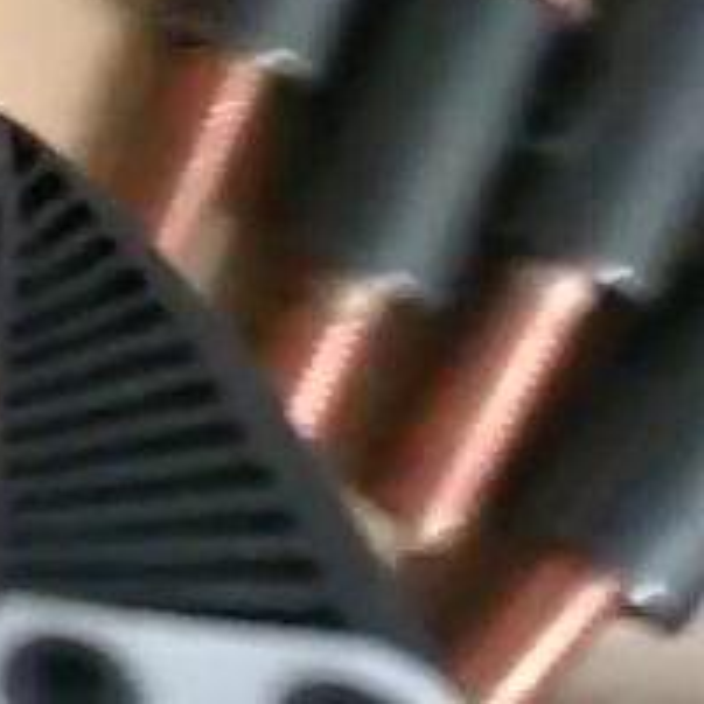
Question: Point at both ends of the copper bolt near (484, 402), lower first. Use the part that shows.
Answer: (397, 538) and (571, 265)

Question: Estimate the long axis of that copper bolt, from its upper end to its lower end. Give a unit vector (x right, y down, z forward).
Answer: [-0.54, 0.84, -0.02]

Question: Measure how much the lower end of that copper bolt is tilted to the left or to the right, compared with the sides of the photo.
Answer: Left by 32 degrees

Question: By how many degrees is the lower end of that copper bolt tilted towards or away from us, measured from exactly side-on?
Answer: Towards by 2 degrees

